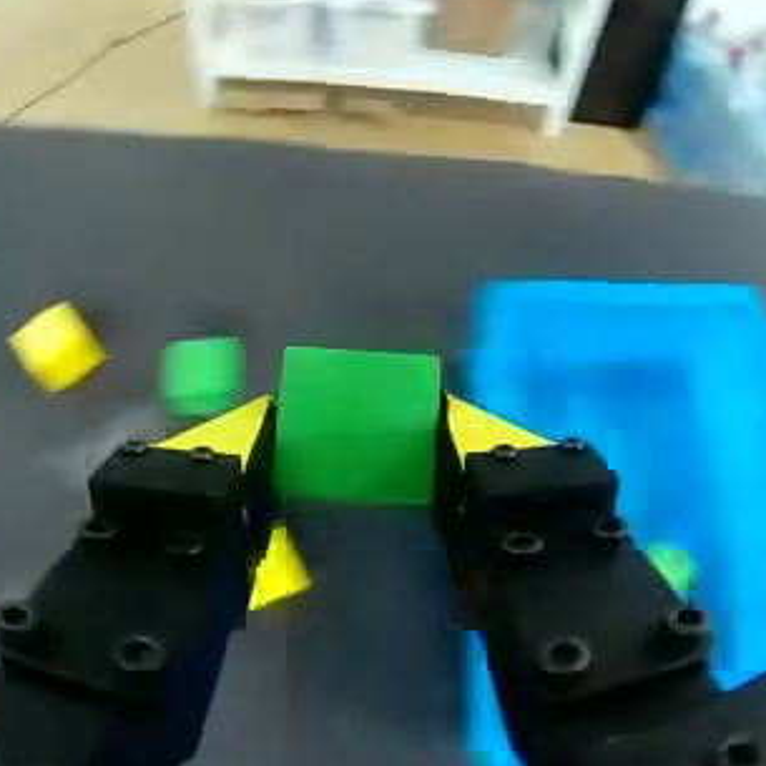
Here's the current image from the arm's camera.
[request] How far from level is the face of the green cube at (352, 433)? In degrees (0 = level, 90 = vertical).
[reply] 9°
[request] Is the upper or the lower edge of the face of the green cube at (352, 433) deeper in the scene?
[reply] upper
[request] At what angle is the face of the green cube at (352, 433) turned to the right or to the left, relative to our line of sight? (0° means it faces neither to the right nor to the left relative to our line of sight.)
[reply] 3° left
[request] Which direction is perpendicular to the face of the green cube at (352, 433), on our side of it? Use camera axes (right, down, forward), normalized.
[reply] [0.00, -0.30, -0.96]
